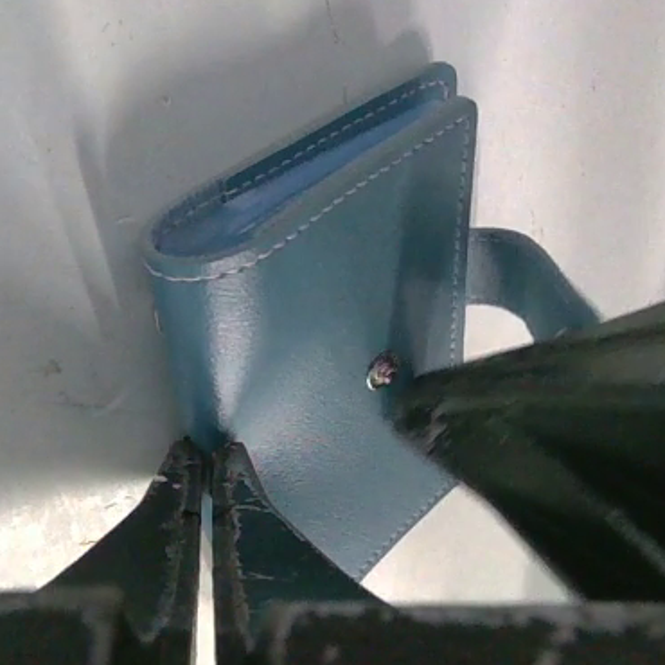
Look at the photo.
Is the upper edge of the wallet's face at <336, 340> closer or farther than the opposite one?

closer

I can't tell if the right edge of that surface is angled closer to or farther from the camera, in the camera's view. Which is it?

farther

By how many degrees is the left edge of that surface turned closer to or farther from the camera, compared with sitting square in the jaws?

closer by 40°

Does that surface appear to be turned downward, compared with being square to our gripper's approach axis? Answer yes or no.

no

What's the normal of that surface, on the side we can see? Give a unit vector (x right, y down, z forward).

[0.74, 0.34, -0.59]

